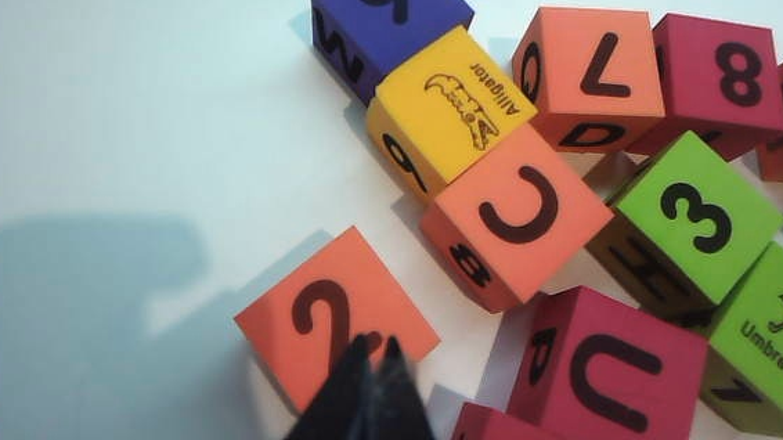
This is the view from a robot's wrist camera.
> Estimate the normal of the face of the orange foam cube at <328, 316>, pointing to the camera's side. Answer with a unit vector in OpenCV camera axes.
(0.07, -0.22, -0.97)
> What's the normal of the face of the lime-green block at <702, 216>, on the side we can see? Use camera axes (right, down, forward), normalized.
(0.08, -0.22, -0.97)
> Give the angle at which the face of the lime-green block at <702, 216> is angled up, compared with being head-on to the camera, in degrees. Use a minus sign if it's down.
16
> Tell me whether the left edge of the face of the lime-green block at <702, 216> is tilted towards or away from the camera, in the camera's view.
towards the camera
